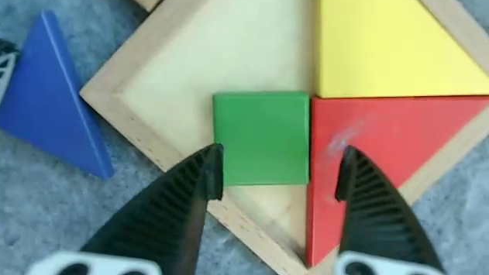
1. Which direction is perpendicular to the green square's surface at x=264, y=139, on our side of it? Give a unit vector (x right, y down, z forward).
[0.01, 0.28, -0.96]
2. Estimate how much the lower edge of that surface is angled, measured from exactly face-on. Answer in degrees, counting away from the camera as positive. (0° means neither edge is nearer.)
17
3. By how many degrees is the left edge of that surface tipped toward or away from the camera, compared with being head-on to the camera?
toward the camera by 4°
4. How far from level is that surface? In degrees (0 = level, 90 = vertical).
1°
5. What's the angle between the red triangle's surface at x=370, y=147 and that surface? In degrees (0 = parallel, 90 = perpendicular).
2°
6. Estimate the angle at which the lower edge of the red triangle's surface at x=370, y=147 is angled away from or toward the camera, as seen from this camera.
away from the camera by 20°
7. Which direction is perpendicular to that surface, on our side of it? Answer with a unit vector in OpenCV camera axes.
[0.05, 0.29, -0.95]
